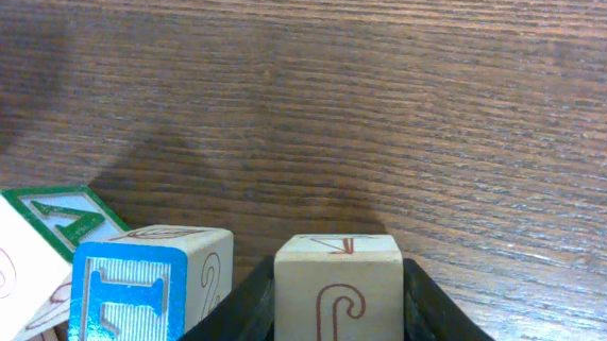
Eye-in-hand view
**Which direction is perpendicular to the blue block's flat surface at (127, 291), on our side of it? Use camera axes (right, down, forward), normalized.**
x=-0.17, y=-0.01, z=-0.99

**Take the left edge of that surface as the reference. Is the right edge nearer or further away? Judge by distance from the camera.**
Nearer

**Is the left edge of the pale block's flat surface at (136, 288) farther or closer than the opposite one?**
Farther

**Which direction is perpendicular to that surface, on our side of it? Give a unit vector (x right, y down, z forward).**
x=-0.16, y=-0.02, z=-0.99

